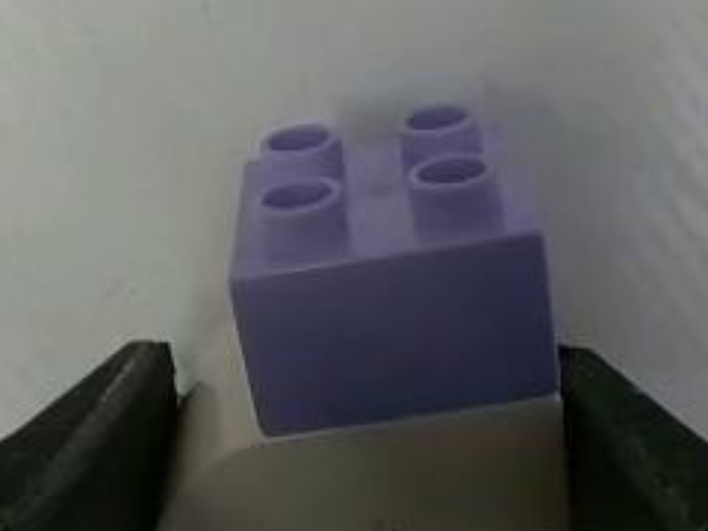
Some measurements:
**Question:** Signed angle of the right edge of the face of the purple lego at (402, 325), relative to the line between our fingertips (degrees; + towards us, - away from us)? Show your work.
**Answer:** Normal (right, down, forward): x=0.03, y=0.45, z=-0.89
Line between the fingertips: x=1.00, y=-0.01, z=-0.02
Result: -3

